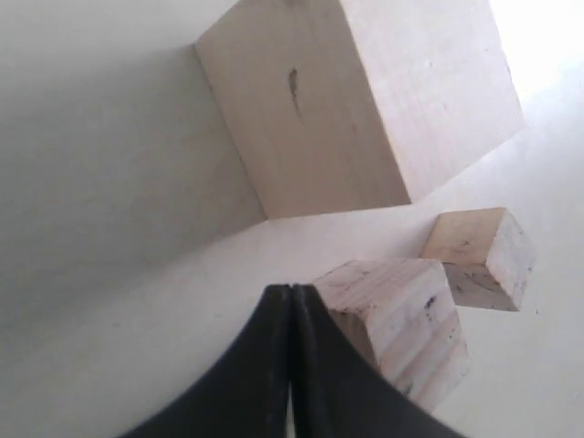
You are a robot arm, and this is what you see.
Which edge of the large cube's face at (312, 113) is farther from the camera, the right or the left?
left

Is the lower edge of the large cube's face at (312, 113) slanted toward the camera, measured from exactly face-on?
no

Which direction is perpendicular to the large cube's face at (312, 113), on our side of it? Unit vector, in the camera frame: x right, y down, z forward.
x=-0.72, y=0.41, z=-0.56

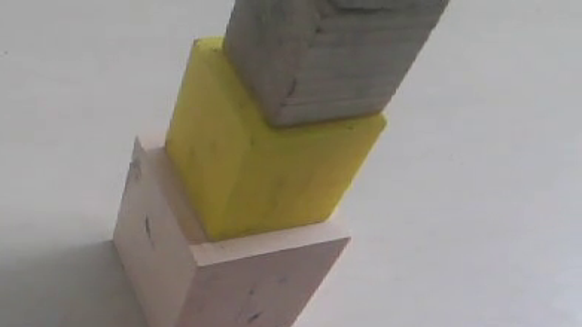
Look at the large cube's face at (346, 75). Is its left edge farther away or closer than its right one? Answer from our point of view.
closer

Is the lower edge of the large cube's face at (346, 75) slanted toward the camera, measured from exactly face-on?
no

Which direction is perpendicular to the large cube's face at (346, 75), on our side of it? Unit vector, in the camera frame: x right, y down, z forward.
x=0.42, y=0.72, z=-0.55

